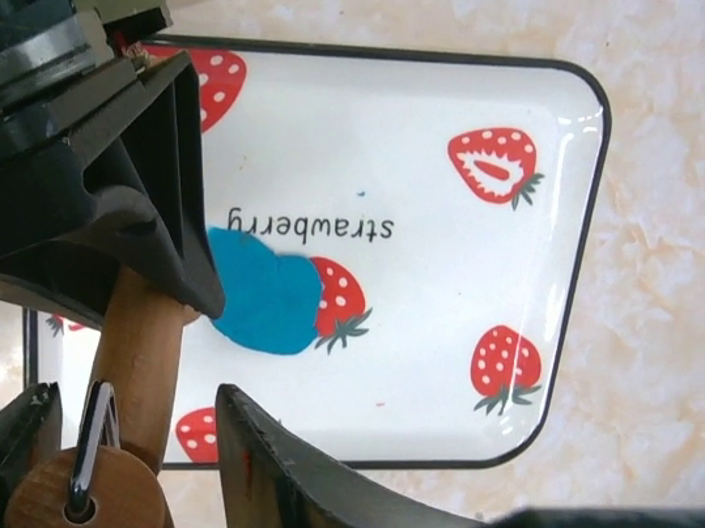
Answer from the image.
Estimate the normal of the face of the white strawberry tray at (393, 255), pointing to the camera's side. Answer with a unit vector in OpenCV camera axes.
[0.40, 0.15, -0.90]
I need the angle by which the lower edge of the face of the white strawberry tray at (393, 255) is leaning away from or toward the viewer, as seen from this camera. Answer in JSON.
{"direction": "away", "degrees": 9}
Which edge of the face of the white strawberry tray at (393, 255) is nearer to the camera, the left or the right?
the left edge
